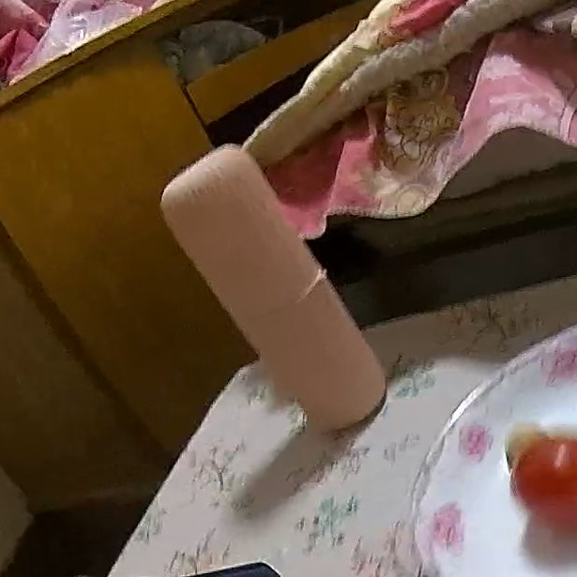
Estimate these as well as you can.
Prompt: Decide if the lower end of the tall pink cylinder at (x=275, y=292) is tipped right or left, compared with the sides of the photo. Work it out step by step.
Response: Ends: lower (x=364, y=418); upper (x=190, y=166)
Result: Right.

